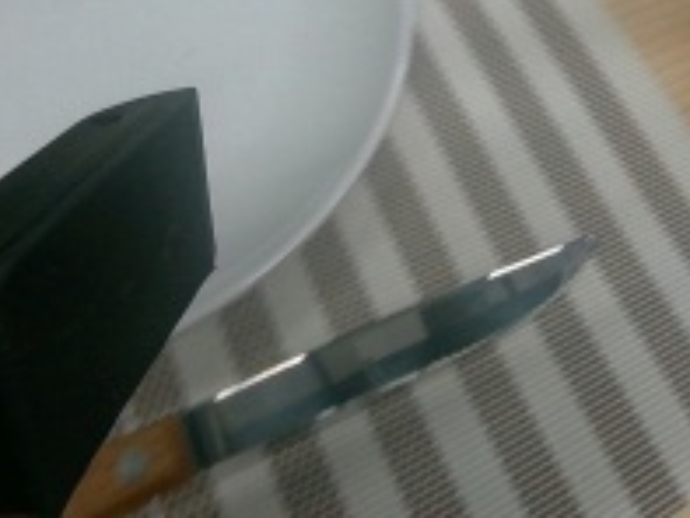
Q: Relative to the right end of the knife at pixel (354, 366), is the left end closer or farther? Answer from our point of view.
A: closer
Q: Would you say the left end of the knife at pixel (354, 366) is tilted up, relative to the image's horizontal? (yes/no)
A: no
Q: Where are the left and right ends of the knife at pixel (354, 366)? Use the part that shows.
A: (61, 501) and (595, 254)
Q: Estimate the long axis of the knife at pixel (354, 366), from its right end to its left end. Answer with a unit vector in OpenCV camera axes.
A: (-0.92, 0.36, -0.16)
